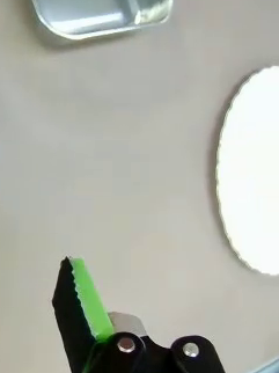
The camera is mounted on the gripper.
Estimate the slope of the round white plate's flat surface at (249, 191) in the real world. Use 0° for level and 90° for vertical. 2 degrees
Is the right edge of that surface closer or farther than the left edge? farther
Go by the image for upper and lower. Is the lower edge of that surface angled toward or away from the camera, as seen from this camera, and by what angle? away by 5 degrees
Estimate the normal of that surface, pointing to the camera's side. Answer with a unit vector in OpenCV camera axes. (0.46, 0.05, -0.88)
